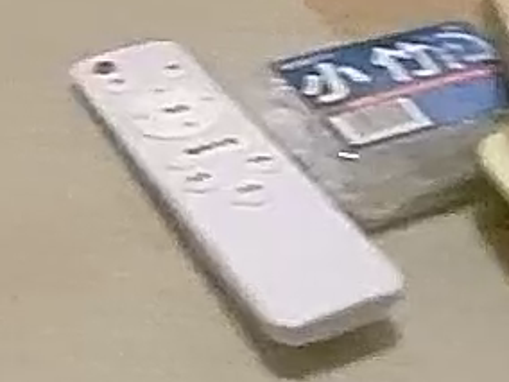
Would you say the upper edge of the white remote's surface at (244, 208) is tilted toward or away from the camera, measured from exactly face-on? Away.
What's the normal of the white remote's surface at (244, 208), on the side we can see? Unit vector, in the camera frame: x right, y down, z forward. x=-0.01, y=-0.79, z=-0.62
